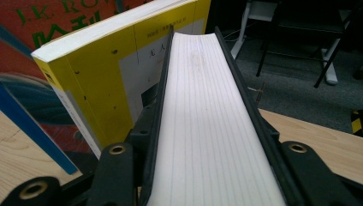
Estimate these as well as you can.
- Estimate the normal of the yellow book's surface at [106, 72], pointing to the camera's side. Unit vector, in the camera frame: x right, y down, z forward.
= (0.82, 0.43, -0.39)
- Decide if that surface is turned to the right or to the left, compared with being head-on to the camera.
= right
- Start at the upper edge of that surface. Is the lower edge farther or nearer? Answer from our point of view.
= farther
